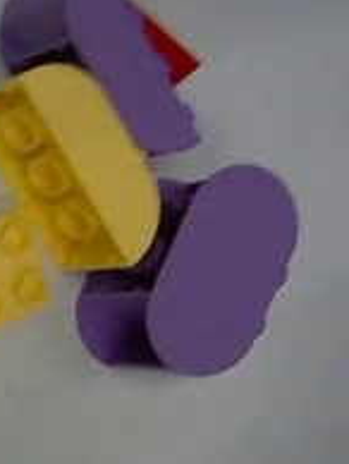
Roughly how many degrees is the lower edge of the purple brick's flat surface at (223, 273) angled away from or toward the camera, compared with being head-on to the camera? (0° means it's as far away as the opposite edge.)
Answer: toward by 2°
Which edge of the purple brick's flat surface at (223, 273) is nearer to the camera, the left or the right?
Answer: left
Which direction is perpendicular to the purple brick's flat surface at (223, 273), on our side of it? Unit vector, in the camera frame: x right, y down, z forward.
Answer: x=0.65, y=-0.06, z=-0.75
